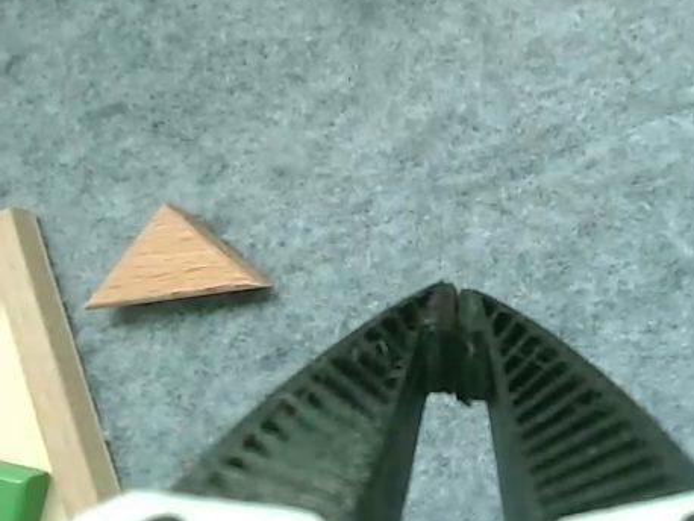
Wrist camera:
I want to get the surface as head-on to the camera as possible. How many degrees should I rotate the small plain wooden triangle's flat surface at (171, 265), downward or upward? turn it downward by 3 degrees
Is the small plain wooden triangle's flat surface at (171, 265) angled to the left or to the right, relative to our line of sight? to the left
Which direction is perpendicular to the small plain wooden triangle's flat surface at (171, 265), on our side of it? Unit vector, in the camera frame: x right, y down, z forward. x=-0.32, y=-0.04, z=-0.95
